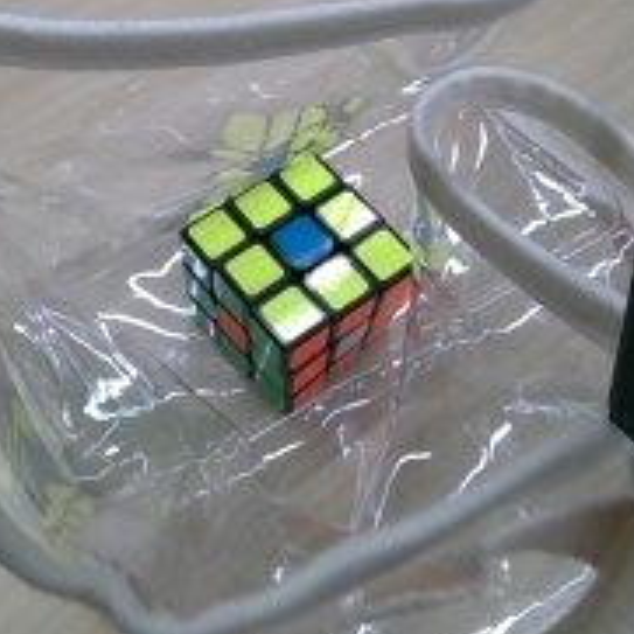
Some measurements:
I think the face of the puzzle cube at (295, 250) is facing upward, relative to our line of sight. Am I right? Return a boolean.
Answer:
true
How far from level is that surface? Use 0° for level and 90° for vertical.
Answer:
2 degrees
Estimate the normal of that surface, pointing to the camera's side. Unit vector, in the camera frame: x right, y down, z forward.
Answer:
(0.13, -0.39, -0.91)
